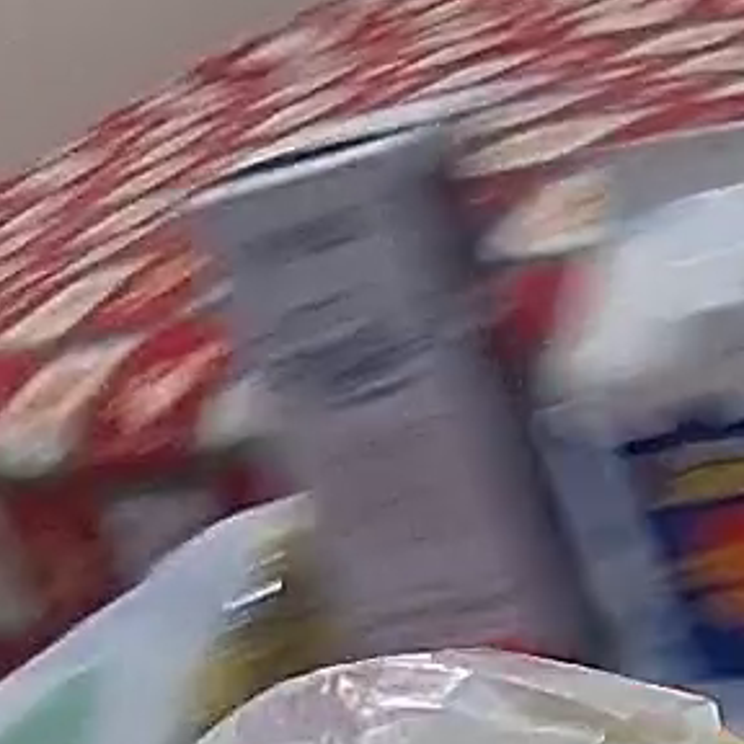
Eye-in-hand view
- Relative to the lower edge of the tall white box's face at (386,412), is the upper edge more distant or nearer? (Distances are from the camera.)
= Nearer
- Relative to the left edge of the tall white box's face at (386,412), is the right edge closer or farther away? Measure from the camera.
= Closer
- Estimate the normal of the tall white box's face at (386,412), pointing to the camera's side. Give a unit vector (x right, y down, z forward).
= [-0.36, 0.40, -0.84]
